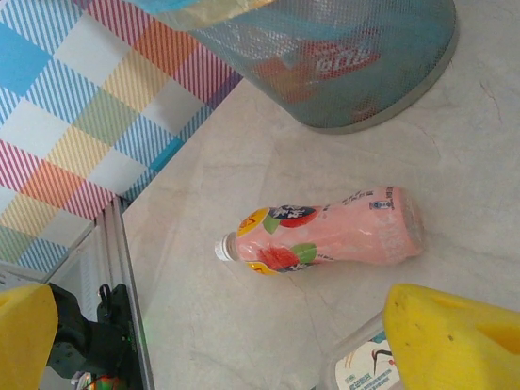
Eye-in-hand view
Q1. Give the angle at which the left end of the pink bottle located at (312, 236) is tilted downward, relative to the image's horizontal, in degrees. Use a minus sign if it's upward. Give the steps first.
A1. Ends: left (214, 249); right (421, 221)
Result: 8

